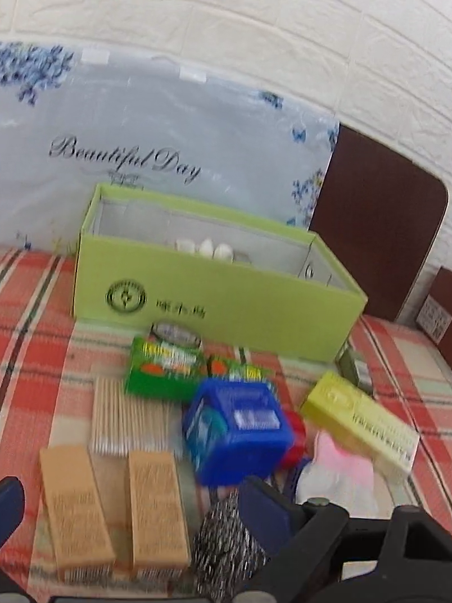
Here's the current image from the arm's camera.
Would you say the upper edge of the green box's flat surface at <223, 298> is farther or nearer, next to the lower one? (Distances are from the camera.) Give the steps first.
Normal (right, down, forward): x=0.14, y=0.54, z=-0.83
Result: Nearer.
